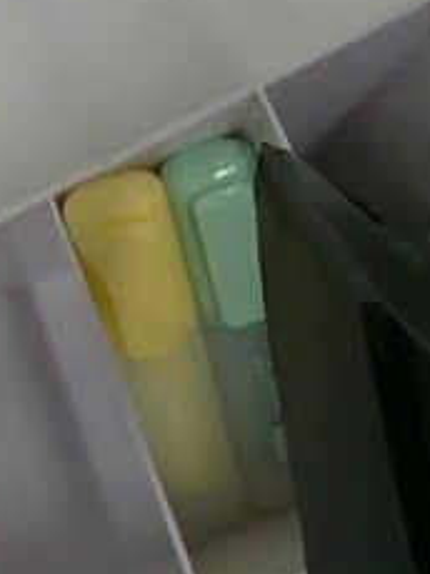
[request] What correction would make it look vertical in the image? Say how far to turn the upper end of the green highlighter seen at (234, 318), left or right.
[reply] Turn it 11° right
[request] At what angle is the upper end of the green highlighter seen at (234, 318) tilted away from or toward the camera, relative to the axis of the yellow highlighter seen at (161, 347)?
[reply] 2° toward
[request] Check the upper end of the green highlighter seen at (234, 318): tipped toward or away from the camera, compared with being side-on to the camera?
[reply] Toward
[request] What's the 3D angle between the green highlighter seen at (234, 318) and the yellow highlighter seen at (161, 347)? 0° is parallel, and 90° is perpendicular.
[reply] 4°
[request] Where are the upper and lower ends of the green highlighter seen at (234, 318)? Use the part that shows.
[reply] (200, 142) and (271, 510)
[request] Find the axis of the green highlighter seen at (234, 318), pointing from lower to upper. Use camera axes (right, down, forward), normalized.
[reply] (-0.15, -0.75, -0.64)
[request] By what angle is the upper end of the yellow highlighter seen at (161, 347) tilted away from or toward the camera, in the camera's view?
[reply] 41° toward
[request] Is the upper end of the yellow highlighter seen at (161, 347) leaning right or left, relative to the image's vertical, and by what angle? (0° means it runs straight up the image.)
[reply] 17° left
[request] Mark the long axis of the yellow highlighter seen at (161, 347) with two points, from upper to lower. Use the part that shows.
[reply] (109, 177) and (218, 533)
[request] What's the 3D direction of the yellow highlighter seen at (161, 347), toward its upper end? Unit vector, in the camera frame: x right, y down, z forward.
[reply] (-0.20, -0.77, -0.61)
